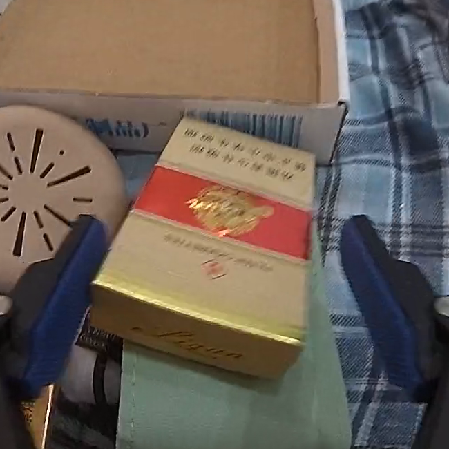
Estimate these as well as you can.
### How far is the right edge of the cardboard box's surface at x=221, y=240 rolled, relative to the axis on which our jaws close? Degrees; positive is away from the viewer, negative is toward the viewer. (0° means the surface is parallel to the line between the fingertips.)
12

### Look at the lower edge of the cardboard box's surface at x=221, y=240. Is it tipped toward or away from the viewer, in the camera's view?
Toward.

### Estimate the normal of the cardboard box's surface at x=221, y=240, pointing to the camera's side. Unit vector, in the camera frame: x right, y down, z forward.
x=0.21, y=-0.67, z=-0.72

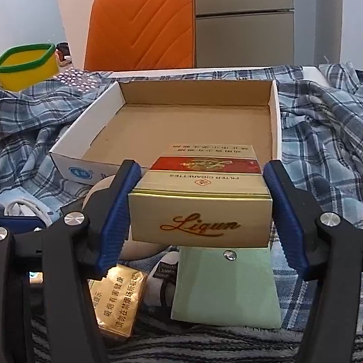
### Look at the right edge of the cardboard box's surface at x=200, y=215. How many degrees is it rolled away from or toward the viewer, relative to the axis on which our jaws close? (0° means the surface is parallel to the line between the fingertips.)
4° toward.

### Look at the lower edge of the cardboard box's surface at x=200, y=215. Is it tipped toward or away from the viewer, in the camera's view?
Away.

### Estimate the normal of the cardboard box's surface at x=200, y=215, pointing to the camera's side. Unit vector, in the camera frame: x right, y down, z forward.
x=-0.14, y=0.35, z=-0.93

